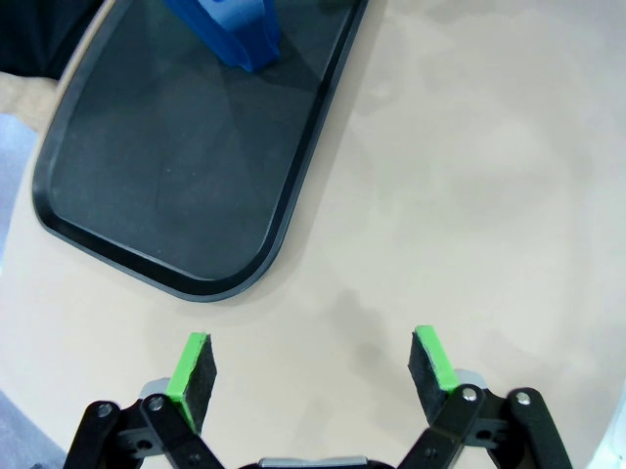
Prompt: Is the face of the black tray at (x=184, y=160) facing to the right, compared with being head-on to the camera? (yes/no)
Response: no

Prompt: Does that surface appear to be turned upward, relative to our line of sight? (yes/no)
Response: yes

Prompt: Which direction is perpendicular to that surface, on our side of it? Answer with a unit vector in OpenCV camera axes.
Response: (-0.15, -0.11, -0.98)

